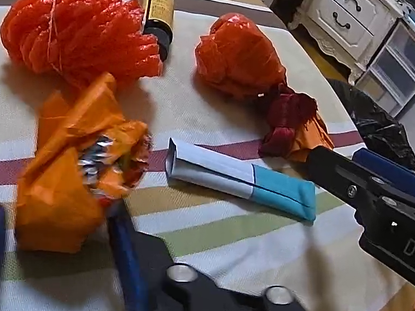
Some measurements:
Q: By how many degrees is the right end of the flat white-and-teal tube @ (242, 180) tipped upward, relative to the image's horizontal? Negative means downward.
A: -18
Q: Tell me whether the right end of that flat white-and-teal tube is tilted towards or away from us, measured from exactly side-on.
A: Away.
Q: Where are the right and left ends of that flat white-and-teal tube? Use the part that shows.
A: (319, 205) and (164, 155)
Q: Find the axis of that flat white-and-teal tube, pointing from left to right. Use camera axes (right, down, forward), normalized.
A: x=0.87, y=0.28, z=0.41
